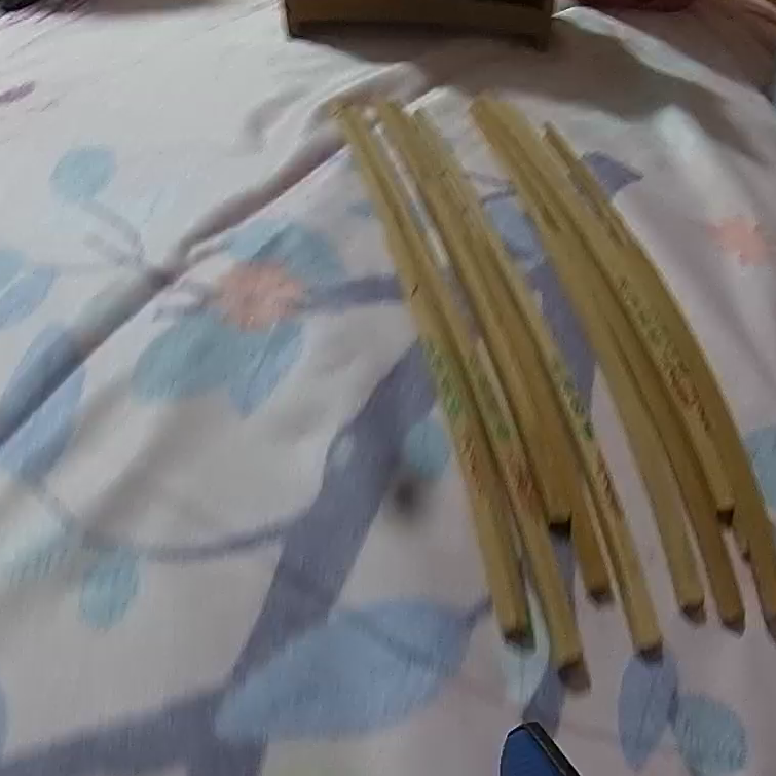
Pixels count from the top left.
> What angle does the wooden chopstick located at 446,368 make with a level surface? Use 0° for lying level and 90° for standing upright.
0°
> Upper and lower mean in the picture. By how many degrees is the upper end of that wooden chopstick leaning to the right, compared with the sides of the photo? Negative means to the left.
-18
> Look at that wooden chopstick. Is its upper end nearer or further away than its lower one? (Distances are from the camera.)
Further away
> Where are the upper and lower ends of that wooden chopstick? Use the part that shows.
346,106 and 515,642
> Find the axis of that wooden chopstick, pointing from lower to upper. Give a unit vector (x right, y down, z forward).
x=-0.19, y=-0.81, z=0.56
